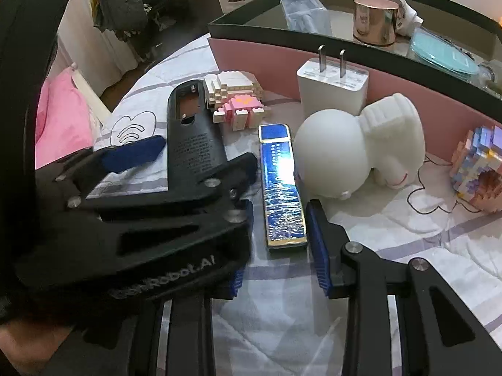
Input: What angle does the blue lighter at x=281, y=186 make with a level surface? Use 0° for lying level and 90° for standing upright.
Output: 0°
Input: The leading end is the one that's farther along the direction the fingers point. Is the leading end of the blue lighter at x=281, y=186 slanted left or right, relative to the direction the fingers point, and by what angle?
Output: 5° left
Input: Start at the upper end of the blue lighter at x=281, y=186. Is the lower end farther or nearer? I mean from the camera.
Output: Nearer
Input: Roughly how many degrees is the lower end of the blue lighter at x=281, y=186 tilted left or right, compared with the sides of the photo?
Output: 5° right
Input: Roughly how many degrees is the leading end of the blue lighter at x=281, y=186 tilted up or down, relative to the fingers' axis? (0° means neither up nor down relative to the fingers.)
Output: 37° up
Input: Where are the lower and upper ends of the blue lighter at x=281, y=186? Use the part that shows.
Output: x=287, y=249 and x=275, y=123
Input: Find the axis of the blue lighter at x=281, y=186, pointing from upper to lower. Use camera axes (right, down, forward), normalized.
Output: (0.01, 0.87, -0.49)
